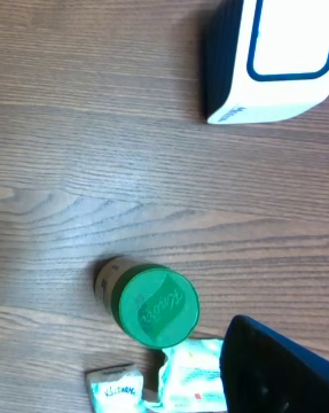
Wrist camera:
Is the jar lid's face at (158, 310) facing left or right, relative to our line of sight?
right

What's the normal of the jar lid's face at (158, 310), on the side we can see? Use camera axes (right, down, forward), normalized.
(0.37, -0.01, -0.93)

